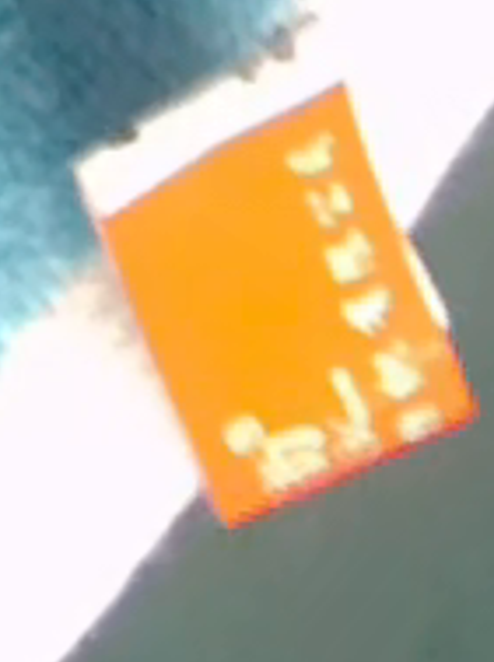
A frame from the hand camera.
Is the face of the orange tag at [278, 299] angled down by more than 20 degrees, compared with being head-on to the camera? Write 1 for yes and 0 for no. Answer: 1
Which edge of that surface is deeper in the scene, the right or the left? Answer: right
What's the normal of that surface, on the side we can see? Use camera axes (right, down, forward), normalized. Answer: x=0.38, y=0.45, z=-0.81
